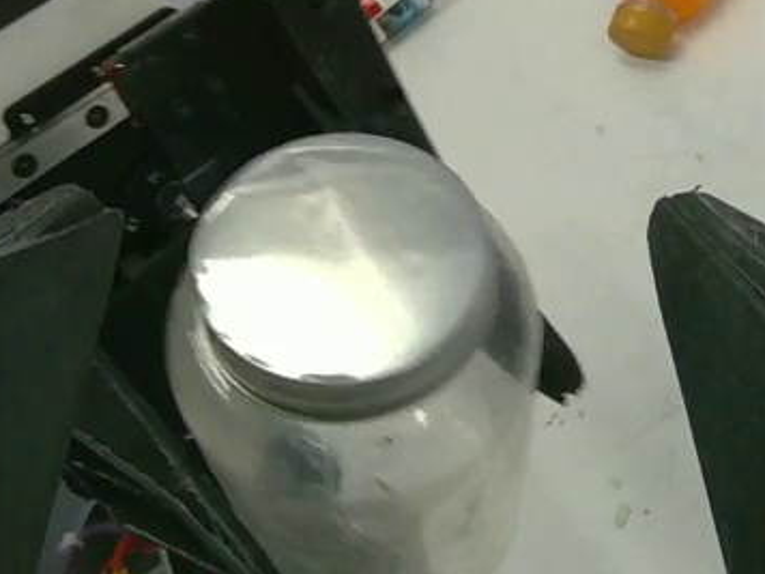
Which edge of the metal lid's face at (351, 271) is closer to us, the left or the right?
right
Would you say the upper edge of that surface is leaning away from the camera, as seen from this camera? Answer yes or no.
yes
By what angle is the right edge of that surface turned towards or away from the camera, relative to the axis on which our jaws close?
5 deg towards
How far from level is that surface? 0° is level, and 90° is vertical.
23 deg
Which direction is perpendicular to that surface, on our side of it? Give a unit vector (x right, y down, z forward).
[-0.10, -0.49, -0.87]
